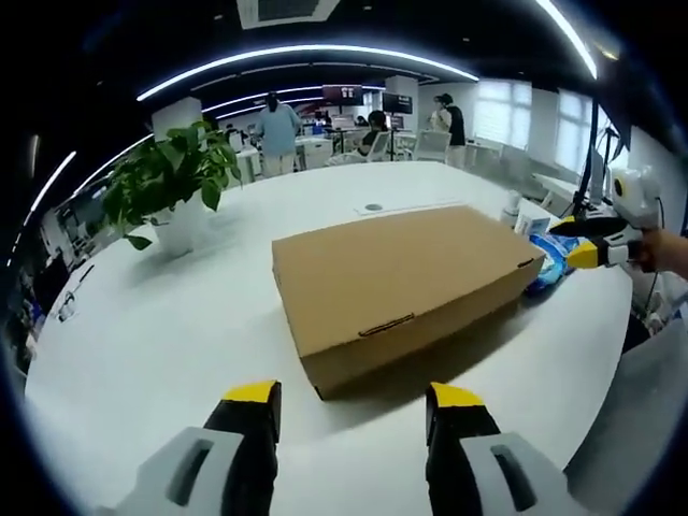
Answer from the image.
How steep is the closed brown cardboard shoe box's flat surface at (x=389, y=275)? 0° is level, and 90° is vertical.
0°

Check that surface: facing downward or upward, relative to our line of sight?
upward

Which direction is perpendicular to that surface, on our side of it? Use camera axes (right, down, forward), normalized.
x=-0.06, y=-0.82, z=-0.57

